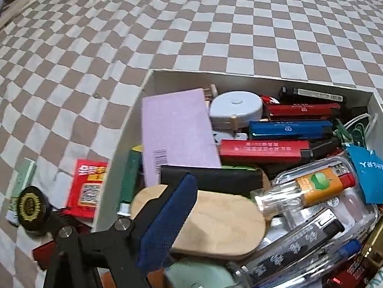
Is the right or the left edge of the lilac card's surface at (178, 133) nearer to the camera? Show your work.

Normal (right, down, forward): x=-0.11, y=-0.52, z=-0.85
Result: Right

